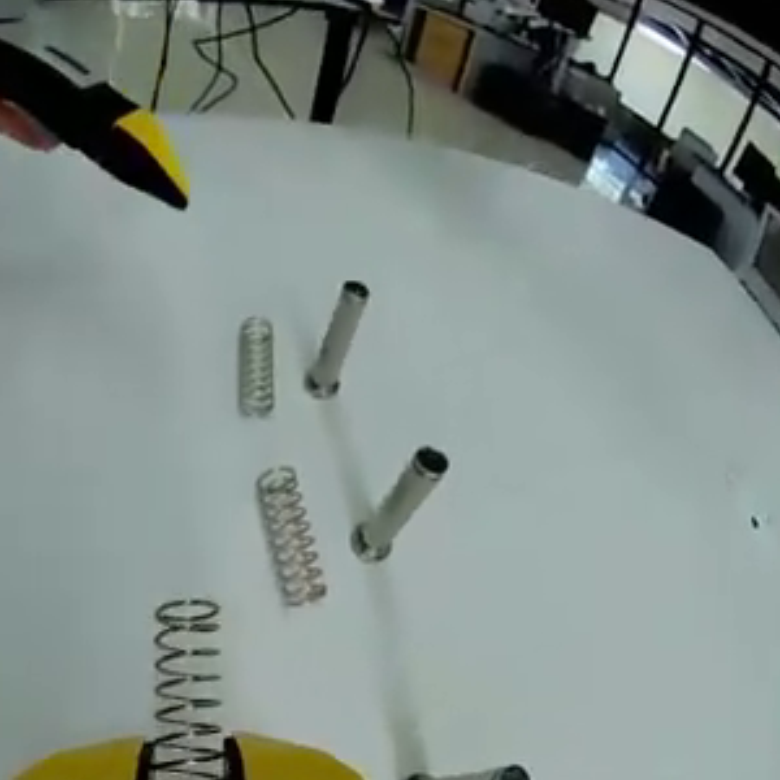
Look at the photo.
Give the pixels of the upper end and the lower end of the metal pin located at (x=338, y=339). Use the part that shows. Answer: (x=358, y=282) and (x=316, y=396)
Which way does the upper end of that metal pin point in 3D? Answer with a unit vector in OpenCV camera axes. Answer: [0.35, -0.66, -0.66]
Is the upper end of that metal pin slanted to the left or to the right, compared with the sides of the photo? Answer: Right
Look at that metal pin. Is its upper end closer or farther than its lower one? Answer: Closer
